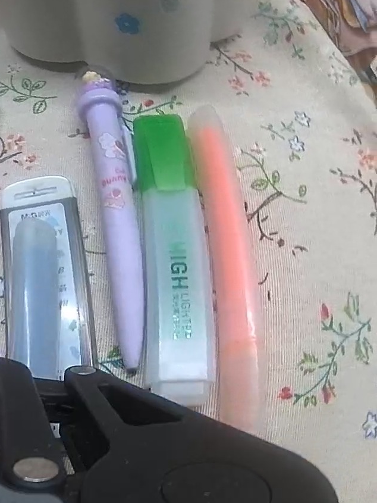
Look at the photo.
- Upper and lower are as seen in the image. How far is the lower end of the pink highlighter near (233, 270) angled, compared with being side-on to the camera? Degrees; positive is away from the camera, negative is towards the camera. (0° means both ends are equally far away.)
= -25
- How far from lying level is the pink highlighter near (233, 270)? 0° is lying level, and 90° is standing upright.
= 1 deg
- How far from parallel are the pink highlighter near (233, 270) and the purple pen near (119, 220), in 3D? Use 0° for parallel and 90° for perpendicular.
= 7 deg
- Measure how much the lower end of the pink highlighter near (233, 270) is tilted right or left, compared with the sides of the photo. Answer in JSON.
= {"direction": "right", "degrees": 7}
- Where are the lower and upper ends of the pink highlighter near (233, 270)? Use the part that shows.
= (238, 435) and (199, 108)
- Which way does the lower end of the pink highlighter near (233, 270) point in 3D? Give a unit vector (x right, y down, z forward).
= (0.11, 0.90, -0.43)
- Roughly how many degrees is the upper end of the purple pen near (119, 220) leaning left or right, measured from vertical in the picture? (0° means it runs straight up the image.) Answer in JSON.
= {"direction": "left", "degrees": 7}
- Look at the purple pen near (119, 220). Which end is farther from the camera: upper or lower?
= upper
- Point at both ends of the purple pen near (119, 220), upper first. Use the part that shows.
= (92, 72) and (130, 371)
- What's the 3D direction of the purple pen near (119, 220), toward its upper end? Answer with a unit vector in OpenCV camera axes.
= (-0.16, -0.93, 0.33)
